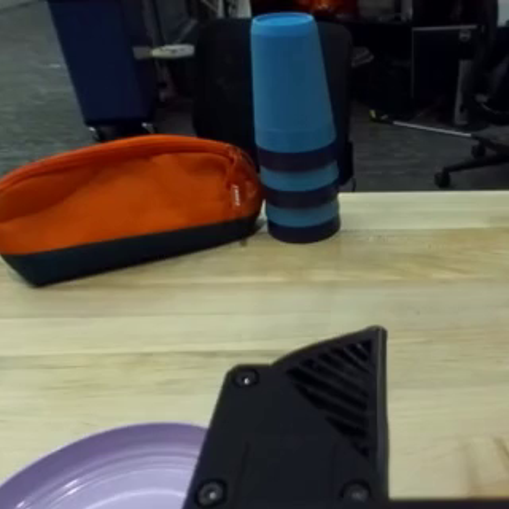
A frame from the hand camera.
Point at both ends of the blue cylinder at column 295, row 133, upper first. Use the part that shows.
column 281, row 14 and column 307, row 241
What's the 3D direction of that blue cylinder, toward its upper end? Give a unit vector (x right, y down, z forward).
x=-0.14, y=-0.87, z=-0.47
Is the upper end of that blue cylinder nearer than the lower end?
Yes
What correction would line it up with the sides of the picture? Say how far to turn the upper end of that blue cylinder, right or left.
Turn it 7° right
